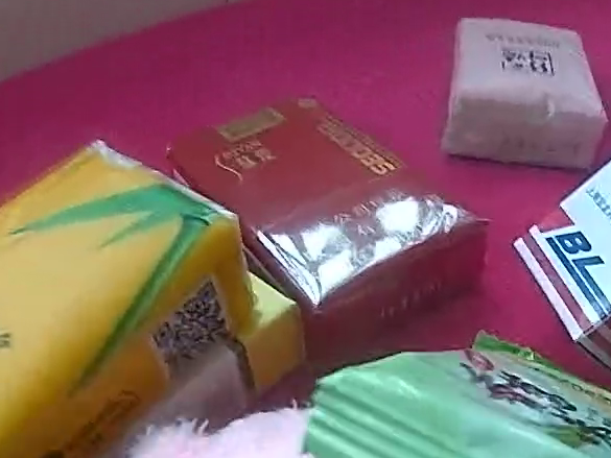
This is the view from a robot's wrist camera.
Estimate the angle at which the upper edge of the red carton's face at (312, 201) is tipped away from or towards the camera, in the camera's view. away by 52°
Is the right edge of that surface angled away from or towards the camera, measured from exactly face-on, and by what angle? towards by 7°
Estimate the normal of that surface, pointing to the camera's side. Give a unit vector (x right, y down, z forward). x=-0.09, y=-0.76, z=-0.65
